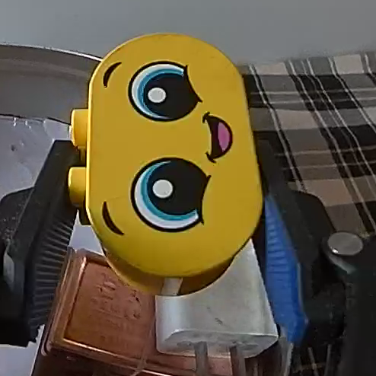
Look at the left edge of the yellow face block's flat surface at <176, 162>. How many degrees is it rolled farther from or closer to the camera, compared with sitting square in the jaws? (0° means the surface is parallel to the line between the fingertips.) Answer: Closer by 1 degree.
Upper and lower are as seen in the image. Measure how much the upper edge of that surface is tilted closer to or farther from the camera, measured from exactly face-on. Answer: Farther by 24 degrees.
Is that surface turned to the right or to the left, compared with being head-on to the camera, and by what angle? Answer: Right by 4 degrees.
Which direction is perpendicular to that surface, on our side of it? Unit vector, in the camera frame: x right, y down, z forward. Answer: [0.08, -0.35, -0.93]
